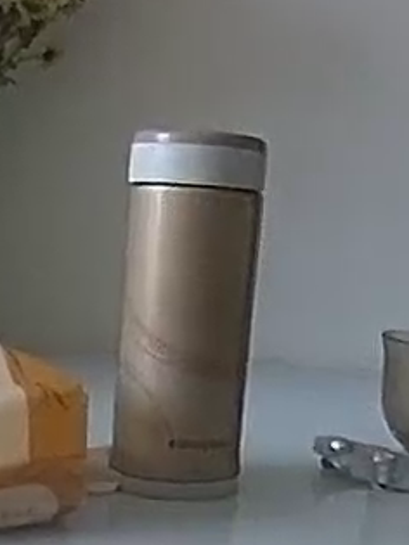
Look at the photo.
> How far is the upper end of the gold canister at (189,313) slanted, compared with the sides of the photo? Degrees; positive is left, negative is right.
-6
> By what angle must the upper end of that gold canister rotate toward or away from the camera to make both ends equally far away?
turn it 5 degrees away from the camera
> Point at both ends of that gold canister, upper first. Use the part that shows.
(209,130) and (171,498)
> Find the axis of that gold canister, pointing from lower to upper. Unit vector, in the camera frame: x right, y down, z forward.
(0.10, -0.99, -0.04)
